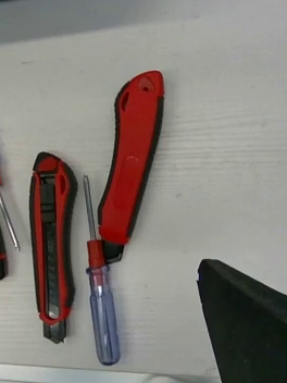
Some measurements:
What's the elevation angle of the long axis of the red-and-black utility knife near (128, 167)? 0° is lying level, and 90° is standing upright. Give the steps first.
Ends: upper (147, 69); lower (110, 262)
Axis, lower to upper (right, down, forward): [0.19, -0.98, 0.00]
Up: [-0.07, -0.06, -1.00]
Result: 3 deg
